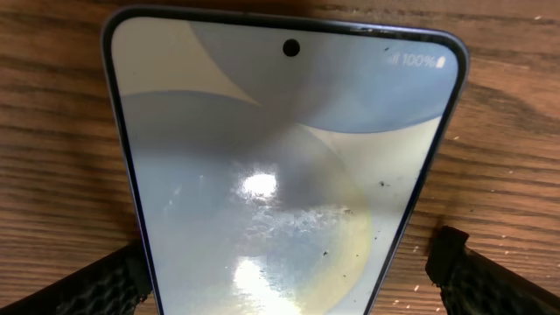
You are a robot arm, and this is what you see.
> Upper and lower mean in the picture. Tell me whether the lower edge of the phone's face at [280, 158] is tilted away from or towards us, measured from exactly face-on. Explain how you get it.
Normal (right, down, forward): [0.03, 0.52, -0.85]
Result: away
